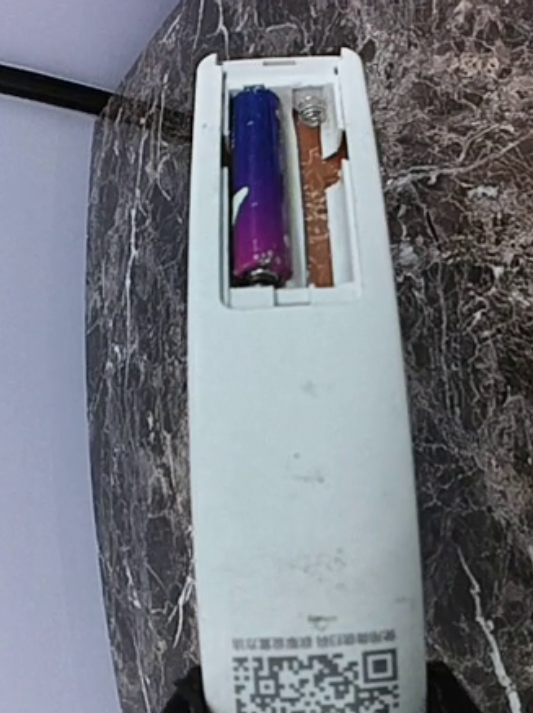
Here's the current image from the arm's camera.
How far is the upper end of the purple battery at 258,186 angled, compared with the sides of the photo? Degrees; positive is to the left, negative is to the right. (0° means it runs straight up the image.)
1

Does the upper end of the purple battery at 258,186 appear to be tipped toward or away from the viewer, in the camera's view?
Away from the viewer

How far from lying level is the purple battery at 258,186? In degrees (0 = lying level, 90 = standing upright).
4 deg

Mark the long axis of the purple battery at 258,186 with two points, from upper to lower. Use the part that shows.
256,87 and 261,285

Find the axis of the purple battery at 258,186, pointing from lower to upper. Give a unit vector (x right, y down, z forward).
(-0.04, -0.95, 0.30)

